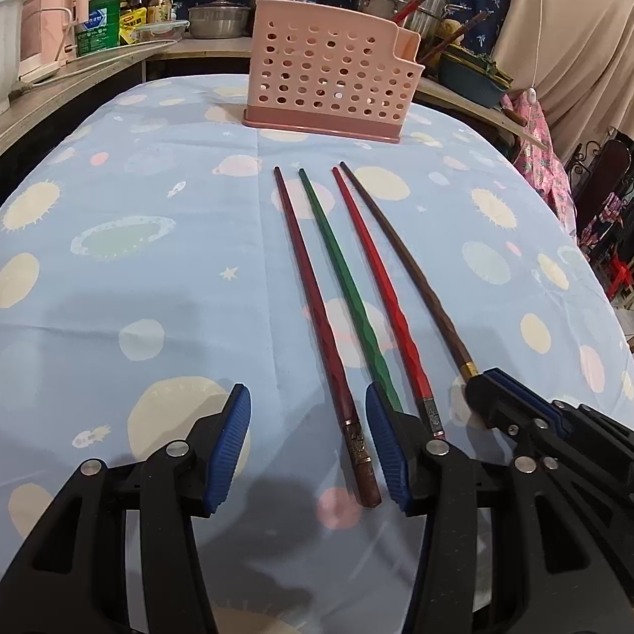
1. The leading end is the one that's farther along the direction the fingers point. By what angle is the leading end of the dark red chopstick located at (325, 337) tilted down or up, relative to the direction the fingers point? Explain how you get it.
Ends: upper (275, 167); lower (372, 507)
Axis, lower to upper (right, down, forward): [-0.23, -0.83, 0.50]
Fingers: [-0.04, -0.29, 0.96]
Result: Up by 41 deg
